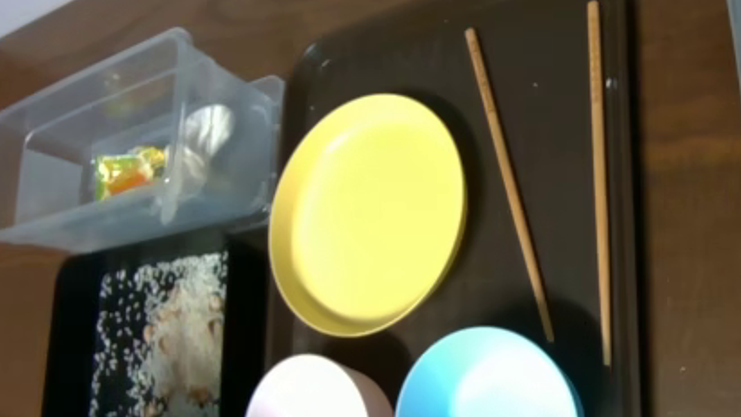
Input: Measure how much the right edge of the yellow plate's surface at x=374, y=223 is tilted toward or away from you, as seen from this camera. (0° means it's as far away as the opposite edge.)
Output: 40 degrees toward
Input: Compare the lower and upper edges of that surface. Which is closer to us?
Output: Lower
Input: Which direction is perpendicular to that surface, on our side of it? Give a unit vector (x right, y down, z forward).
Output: [-0.63, -0.23, -0.74]
